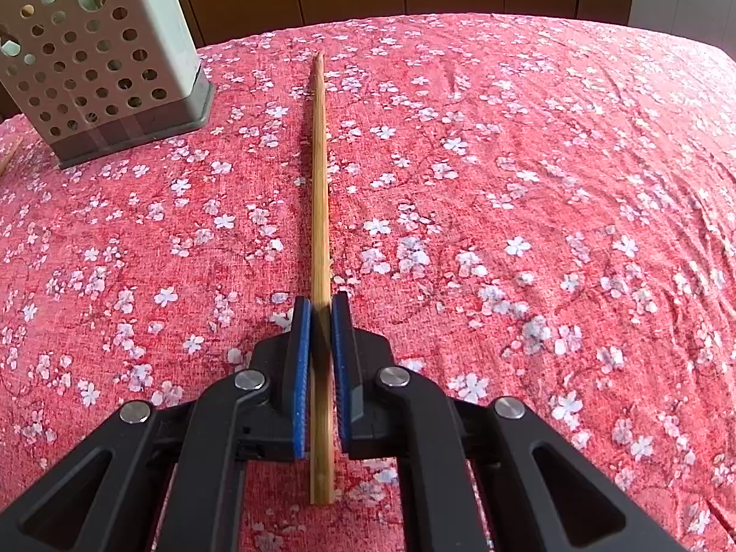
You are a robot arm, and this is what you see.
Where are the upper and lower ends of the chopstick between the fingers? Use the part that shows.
(319,52) and (322,504)
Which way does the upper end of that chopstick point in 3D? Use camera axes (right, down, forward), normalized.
[-0.08, -0.86, 0.50]
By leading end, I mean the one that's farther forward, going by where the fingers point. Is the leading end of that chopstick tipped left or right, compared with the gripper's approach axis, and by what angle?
Left by 1 degree.
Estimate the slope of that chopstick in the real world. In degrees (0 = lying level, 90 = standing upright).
0 degrees.
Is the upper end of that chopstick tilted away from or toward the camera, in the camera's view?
Away from the camera.
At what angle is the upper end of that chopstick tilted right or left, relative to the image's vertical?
0 degrees.
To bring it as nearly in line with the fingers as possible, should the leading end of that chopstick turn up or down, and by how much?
Turn it down by 35 degrees.
